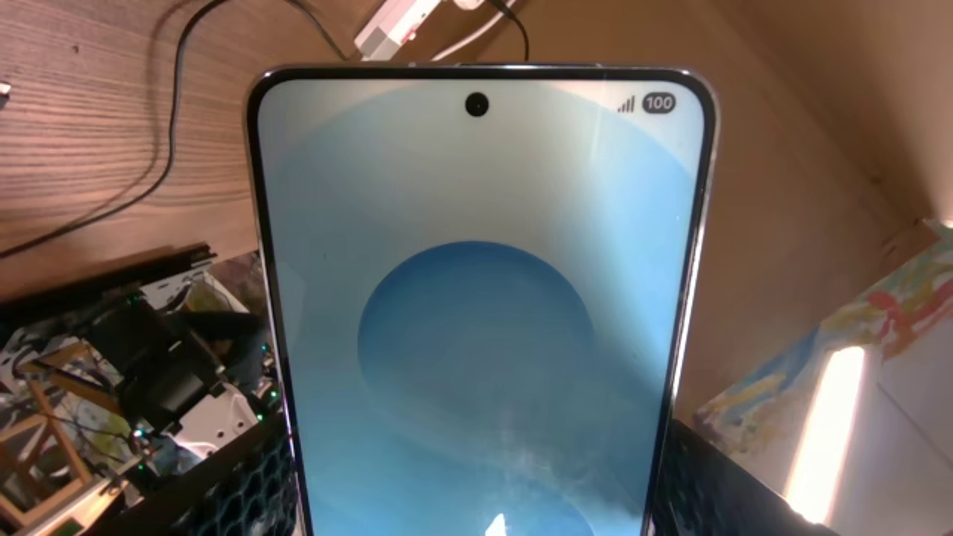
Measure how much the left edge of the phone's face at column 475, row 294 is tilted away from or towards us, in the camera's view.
away by 3 degrees
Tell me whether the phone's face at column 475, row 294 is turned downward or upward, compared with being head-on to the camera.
down
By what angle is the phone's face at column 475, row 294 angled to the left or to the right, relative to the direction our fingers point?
left by 2 degrees
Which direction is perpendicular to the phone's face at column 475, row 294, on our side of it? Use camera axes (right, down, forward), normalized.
x=-0.04, y=0.30, z=-0.95
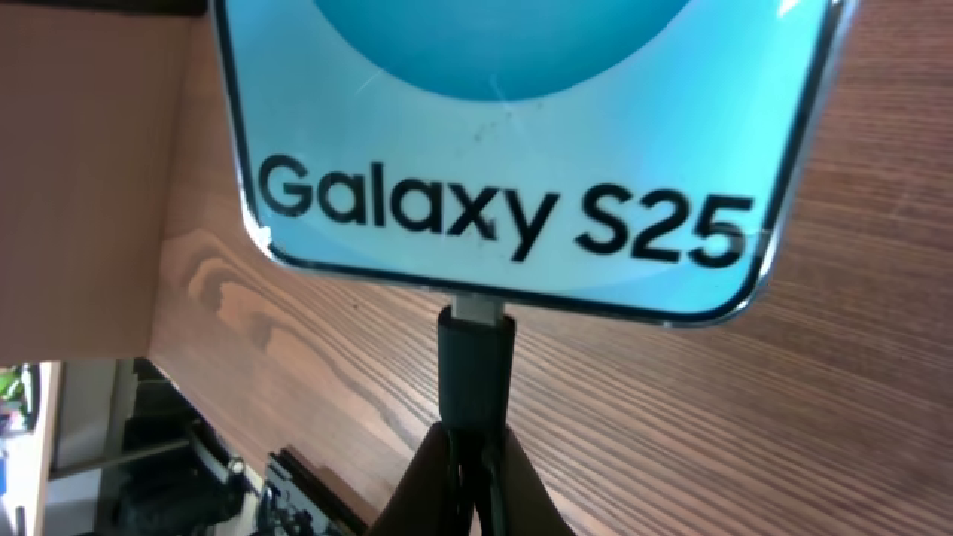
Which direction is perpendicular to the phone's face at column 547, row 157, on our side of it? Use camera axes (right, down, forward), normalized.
x=-0.19, y=0.34, z=-0.92
